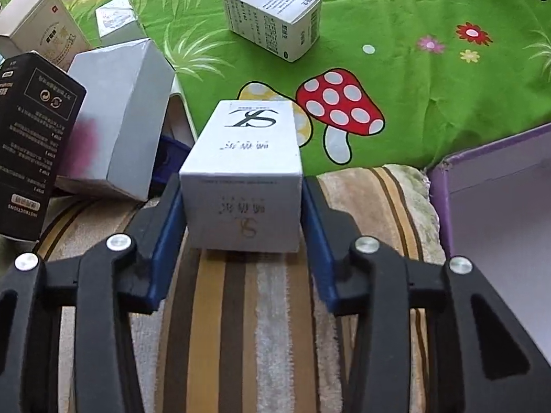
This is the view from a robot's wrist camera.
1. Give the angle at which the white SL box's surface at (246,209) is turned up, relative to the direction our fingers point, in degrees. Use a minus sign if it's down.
-2
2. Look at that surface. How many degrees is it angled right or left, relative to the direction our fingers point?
8° left
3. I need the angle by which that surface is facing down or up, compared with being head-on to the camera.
37° down
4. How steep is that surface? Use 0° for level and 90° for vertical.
51°
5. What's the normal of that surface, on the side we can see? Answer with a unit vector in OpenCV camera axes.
x=-0.05, y=0.59, z=-0.81
